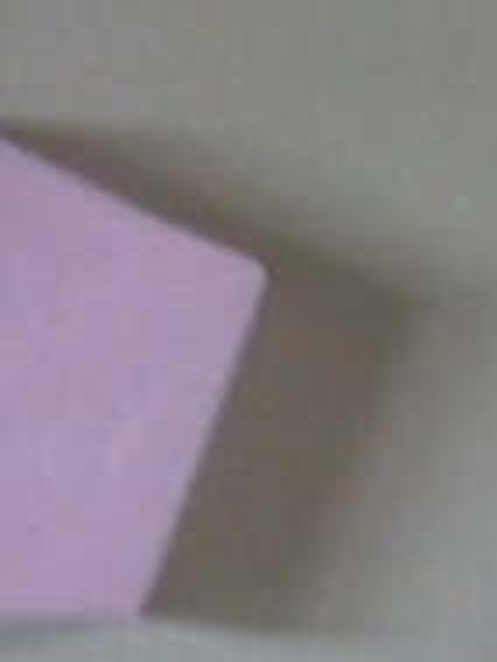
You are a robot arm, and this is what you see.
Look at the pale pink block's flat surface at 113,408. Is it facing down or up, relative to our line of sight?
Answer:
Down.
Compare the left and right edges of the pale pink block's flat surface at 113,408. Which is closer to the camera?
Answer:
The left edge.
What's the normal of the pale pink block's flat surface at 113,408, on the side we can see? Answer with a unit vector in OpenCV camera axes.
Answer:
x=0.76, y=0.34, z=-0.56
